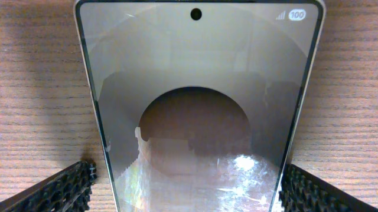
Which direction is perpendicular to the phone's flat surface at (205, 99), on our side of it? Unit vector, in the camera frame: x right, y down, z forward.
[-0.02, 0.42, -0.91]

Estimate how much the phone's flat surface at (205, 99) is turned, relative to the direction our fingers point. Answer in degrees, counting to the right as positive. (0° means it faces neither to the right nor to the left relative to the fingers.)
0

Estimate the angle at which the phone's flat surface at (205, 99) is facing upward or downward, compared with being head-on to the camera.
23 deg downward

